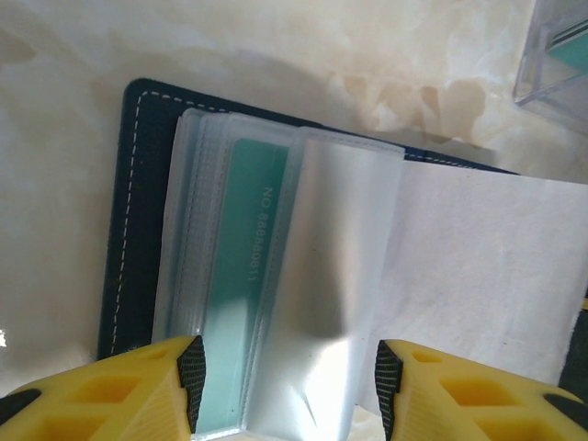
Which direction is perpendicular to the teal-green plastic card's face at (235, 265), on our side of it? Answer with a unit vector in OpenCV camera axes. [0.33, 0.20, -0.92]
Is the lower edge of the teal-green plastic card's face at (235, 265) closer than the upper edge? No
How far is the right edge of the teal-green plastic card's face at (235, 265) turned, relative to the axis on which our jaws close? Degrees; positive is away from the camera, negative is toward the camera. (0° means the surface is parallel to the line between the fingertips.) 19
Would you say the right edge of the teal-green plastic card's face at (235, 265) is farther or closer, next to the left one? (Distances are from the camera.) Farther
